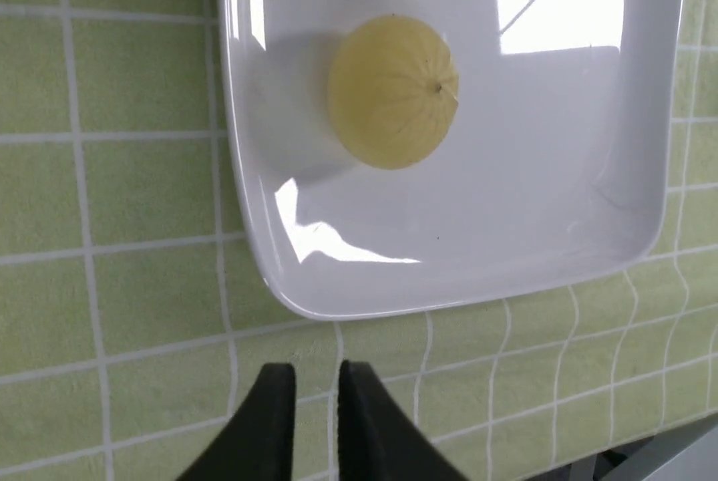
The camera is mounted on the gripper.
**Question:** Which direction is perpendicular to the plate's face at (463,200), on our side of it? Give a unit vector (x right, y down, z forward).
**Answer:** (0.53, 0.15, -0.83)

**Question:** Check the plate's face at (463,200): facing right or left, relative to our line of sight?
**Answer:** Right.

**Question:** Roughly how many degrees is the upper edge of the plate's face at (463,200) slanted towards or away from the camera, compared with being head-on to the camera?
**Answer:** Towards by 7 degrees.

